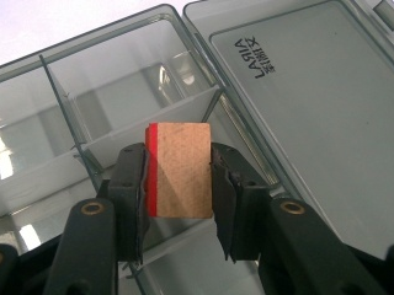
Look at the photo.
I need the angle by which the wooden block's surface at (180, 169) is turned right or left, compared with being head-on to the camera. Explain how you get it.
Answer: Normal (right, down, forward): (0.17, -0.11, -0.98)
Result: Right by 6 degrees
